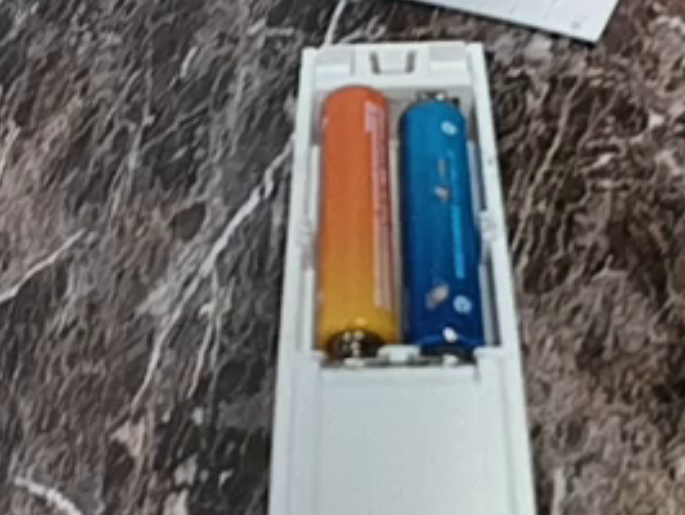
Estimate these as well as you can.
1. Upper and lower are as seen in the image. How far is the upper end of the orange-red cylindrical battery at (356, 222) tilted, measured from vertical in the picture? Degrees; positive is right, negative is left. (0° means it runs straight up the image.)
1
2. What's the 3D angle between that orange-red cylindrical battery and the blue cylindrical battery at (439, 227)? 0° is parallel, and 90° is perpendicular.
1°
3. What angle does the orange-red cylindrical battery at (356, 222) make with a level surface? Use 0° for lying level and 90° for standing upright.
12°
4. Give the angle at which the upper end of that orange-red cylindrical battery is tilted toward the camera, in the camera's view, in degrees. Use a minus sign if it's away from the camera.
-41
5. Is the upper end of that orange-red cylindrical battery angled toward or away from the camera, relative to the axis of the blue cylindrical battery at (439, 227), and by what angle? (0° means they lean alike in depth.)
0°
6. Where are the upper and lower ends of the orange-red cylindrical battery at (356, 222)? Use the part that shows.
(358, 88) and (354, 356)
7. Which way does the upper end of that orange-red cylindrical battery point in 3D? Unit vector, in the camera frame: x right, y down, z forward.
x=0.02, y=-0.80, z=0.60
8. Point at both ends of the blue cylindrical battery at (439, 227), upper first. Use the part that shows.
(434, 99) and (443, 354)
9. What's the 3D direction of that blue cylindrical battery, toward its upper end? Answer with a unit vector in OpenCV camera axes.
x=0.04, y=-0.79, z=0.61
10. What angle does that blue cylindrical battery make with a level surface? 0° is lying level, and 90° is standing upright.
13°
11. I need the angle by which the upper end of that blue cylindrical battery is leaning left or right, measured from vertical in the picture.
left by 2°
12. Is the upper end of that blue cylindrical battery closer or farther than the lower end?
farther
